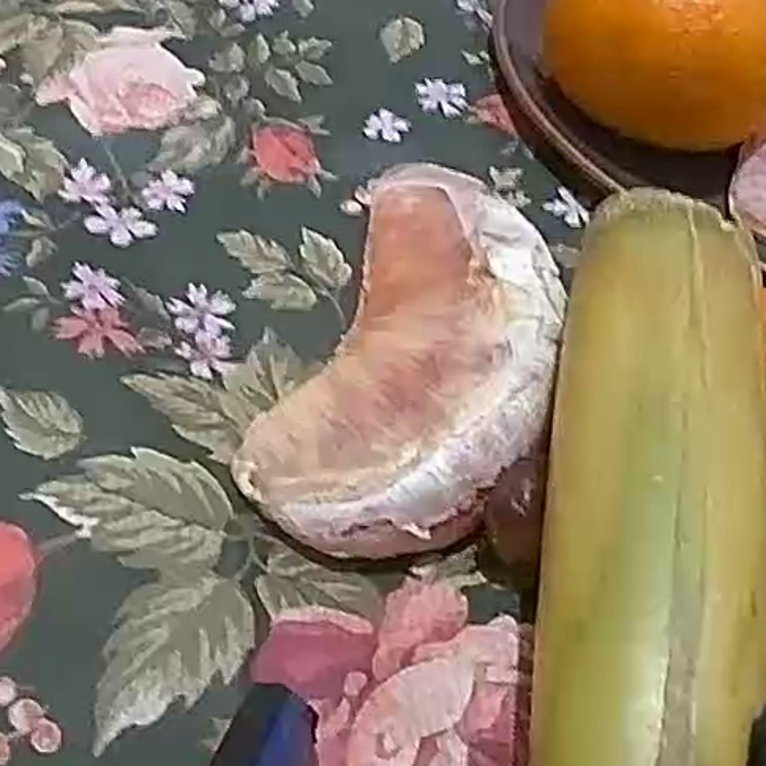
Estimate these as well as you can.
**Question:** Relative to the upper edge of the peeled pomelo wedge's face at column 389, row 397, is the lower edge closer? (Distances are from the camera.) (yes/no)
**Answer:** yes

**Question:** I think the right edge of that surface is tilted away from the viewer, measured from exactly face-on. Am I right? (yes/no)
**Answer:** no

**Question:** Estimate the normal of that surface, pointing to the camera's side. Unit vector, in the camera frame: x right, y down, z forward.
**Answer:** x=-0.14, y=-0.72, z=-0.68

